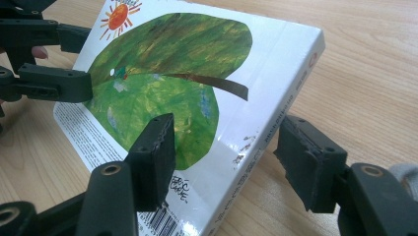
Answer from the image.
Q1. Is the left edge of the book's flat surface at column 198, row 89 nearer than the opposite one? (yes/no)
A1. No

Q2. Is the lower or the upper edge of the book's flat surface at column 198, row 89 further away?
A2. The upper edge

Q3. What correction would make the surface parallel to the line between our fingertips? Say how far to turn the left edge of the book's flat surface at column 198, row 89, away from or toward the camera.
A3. Turn it toward the camera by 27°

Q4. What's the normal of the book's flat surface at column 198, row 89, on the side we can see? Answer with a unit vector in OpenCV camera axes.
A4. [-0.45, -0.25, -0.86]

